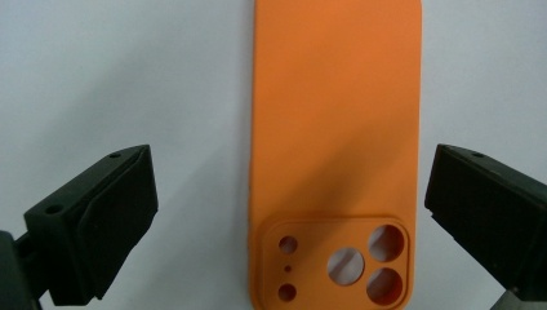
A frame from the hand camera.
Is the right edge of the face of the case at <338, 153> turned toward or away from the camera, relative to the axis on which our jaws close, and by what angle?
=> 8 degrees away
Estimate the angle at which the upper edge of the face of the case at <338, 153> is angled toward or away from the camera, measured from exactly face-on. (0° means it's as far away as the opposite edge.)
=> 0 degrees
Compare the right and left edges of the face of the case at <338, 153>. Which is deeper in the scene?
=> right
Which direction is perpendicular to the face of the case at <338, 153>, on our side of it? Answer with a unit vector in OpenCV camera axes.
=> x=0.13, y=0.01, z=-0.99
